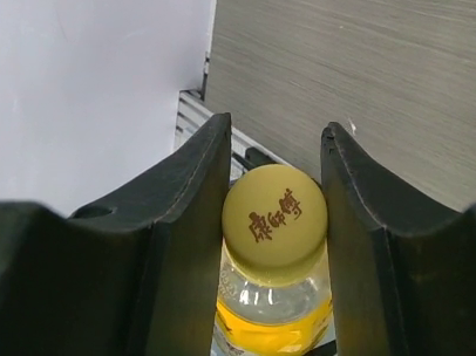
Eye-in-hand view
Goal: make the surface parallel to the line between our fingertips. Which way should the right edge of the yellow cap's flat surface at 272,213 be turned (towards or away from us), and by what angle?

turn it 3° towards us

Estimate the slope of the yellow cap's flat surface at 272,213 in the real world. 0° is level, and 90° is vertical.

58°

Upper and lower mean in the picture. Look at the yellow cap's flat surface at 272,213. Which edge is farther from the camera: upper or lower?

upper

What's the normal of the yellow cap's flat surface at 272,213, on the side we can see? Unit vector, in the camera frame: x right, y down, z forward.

[-0.04, -0.25, -0.97]

